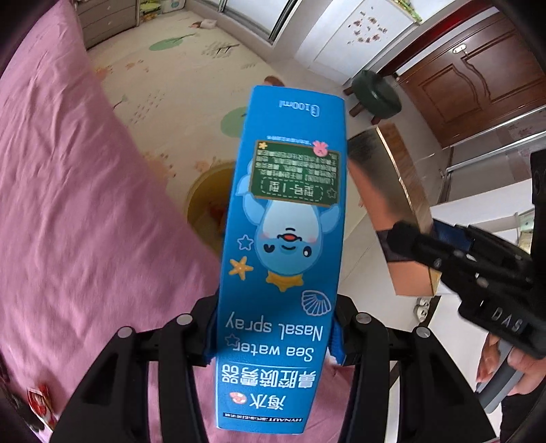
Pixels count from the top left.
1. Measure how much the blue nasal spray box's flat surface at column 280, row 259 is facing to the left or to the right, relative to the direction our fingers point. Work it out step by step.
Normal (right, down, forward): [0.04, -0.12, -0.99]
Fingers: [-0.01, -0.23, 0.97]
Result: Right by 2°
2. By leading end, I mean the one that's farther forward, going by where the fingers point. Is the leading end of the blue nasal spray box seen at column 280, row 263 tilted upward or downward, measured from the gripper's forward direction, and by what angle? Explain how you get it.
Ends: upper column 302, row 89; lower column 252, row 434
Axis, lower to upper (right, down, forward): [0.14, -0.98, 0.12]
Fingers: [-0.01, -0.23, 0.97]
Result: Up by 70°
